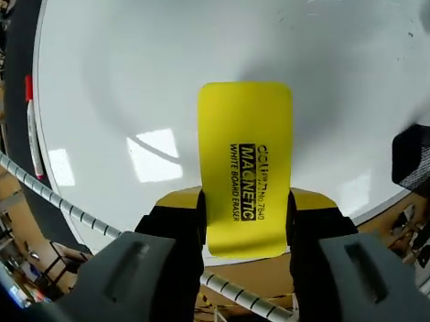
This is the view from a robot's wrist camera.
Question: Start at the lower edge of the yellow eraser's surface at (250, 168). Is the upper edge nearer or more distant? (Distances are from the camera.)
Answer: Nearer

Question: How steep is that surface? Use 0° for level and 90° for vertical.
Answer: 8 degrees

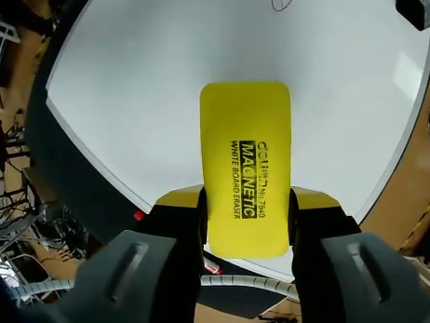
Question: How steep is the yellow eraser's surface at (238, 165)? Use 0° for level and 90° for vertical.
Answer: 8 degrees

